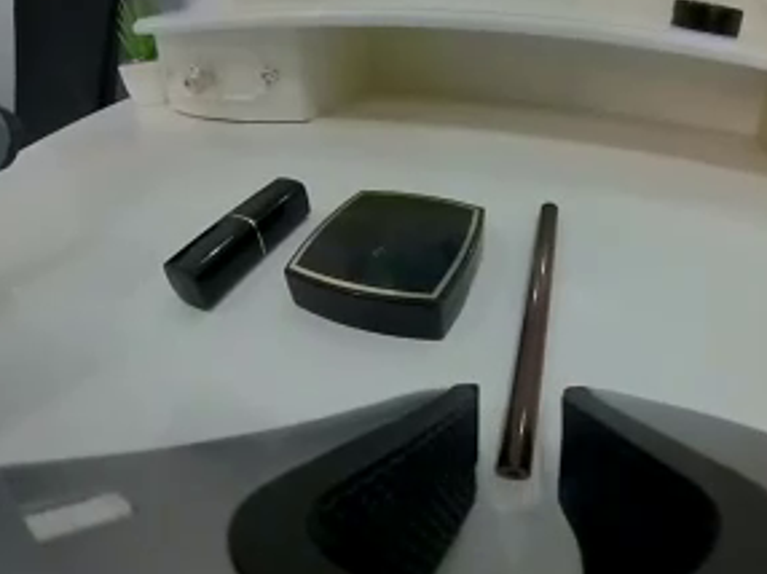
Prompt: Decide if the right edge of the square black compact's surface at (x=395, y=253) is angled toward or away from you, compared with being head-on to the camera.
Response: toward

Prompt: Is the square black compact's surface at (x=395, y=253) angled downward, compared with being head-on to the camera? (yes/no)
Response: no

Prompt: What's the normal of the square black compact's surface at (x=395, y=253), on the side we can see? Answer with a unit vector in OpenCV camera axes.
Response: (-0.15, -0.71, -0.69)

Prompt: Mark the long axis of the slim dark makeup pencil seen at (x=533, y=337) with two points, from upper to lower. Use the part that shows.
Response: (x=550, y=204) and (x=512, y=479)

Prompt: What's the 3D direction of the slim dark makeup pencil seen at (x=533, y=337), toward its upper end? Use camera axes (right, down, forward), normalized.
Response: (0.38, -0.70, 0.61)

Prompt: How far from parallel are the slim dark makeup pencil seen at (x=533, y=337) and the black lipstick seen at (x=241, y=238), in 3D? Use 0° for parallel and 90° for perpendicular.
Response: 6°

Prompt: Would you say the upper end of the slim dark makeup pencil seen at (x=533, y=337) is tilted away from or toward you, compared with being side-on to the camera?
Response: away

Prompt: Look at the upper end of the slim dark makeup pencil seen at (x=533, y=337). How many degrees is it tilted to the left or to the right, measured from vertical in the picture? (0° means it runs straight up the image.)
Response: 8° right

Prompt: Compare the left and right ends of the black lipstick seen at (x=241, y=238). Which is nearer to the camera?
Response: left

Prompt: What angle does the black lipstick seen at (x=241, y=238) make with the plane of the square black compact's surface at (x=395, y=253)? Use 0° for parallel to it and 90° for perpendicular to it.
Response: 0°

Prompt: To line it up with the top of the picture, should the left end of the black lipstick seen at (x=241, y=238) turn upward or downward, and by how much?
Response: turn it 40° up

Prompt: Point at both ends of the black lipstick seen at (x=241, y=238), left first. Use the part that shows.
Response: (x=176, y=294) and (x=305, y=187)

